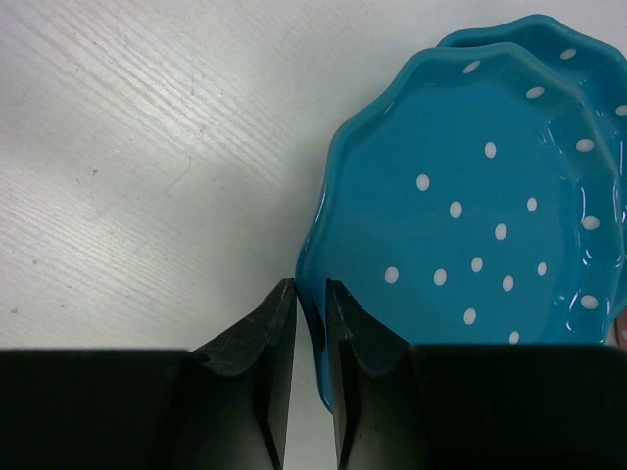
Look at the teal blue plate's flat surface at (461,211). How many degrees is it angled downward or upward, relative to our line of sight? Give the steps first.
Normal (right, down, forward): x=0.36, y=0.12, z=-0.93
Result: 5° down.

